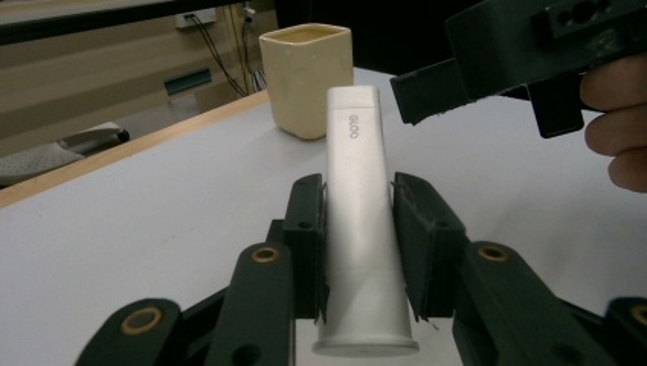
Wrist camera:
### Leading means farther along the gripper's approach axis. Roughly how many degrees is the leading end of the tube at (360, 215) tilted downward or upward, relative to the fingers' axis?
upward by 42°

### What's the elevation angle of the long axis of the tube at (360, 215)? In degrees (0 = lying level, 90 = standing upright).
25°

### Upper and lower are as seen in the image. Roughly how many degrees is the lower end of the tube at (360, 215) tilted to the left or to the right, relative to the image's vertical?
to the right by 3°

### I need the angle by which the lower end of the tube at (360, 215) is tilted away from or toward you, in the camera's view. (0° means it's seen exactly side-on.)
toward me by 29°

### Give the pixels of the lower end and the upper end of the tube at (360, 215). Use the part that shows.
(367, 355) and (353, 85)

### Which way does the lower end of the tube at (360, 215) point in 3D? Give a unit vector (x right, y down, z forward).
[-0.01, 0.86, -0.51]

